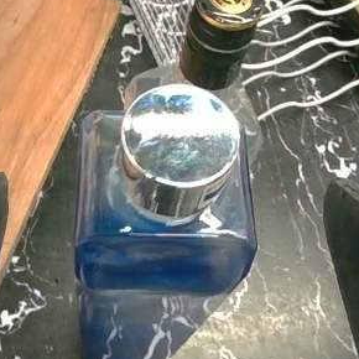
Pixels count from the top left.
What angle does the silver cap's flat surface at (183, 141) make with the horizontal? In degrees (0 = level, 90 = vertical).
8°
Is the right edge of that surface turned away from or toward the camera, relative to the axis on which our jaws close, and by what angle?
0°
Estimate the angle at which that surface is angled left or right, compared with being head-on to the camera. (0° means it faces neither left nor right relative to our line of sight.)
1° right
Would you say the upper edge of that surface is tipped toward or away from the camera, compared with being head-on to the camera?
Away
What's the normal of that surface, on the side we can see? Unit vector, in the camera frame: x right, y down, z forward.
[0.01, -0.37, -0.93]
